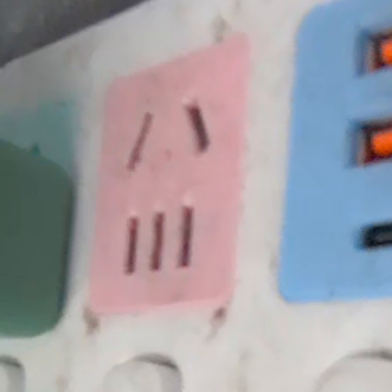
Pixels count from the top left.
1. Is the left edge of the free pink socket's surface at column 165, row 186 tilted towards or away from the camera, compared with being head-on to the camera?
Away from the camera.
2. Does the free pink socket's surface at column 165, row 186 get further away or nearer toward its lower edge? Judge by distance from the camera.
Nearer.
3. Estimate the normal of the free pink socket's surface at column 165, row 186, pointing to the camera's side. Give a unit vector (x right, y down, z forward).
(-0.79, -0.26, -0.56)
